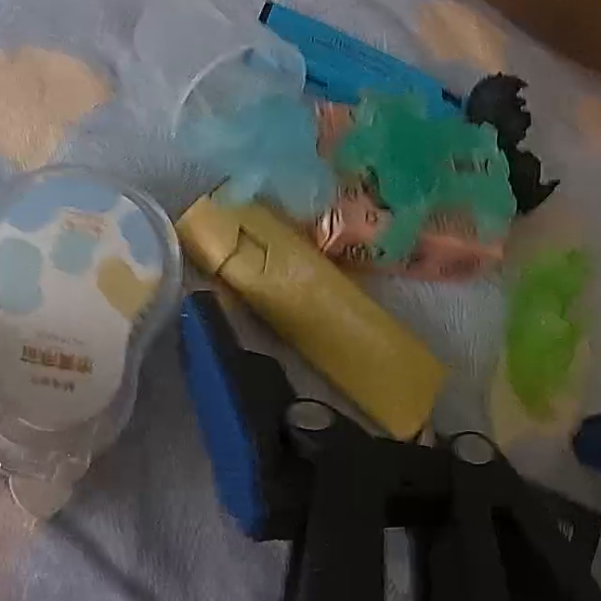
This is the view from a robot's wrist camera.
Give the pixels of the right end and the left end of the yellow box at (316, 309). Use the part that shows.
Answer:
(431, 421) and (195, 198)
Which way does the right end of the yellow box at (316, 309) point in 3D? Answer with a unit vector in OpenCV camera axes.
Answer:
(0.73, 0.68, 0.10)
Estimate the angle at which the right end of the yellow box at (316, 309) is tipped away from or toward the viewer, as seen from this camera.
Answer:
away by 8°
